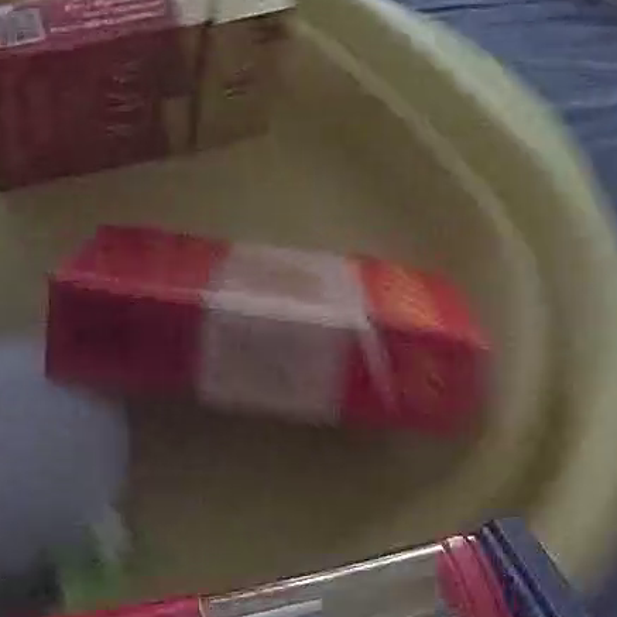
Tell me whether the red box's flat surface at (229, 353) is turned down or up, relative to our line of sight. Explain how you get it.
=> Normal (right, down, forward): (0.06, 0.38, -0.92)
Result: down
